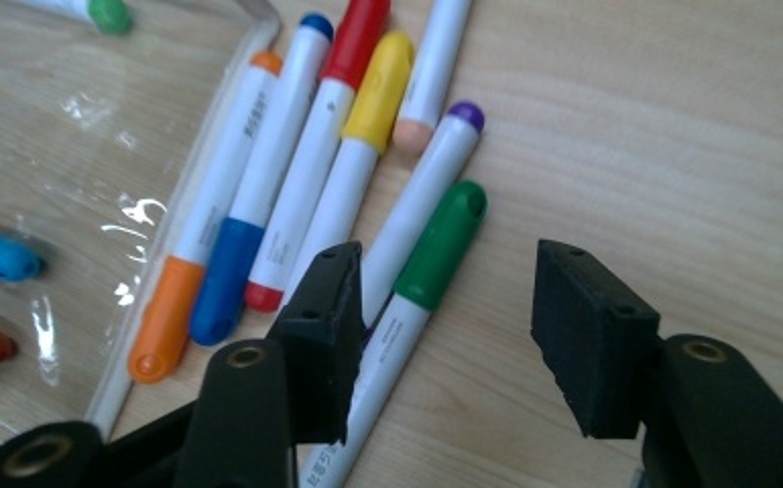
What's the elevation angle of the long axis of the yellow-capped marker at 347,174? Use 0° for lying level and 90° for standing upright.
1 degree
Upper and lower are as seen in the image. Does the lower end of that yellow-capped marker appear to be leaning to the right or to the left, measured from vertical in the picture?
To the left
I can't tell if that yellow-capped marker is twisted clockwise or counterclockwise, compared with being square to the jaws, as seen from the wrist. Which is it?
Clockwise
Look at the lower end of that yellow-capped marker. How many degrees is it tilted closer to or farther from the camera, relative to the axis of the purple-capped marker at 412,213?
0 degrees
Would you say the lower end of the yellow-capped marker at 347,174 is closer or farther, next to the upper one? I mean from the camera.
Closer
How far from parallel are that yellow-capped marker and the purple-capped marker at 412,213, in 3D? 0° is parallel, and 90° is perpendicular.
7 degrees
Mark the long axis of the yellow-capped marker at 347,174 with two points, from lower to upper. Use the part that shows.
291,306 and 407,35
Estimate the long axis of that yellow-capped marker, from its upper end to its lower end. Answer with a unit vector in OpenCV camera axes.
[-0.38, 0.92, -0.07]
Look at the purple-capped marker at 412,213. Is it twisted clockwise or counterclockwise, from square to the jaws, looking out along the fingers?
Clockwise
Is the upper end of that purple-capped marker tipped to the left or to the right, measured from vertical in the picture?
To the right
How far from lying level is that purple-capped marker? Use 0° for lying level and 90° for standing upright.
1 degree
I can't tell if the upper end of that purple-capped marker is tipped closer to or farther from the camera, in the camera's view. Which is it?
Farther from the camera
